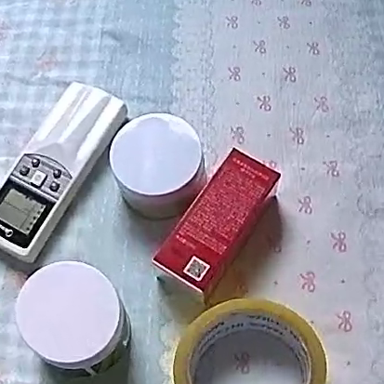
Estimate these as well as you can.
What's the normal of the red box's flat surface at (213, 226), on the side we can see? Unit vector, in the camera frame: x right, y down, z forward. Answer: (-0.03, -0.39, -0.92)
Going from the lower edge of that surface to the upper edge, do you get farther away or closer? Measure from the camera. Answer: farther away
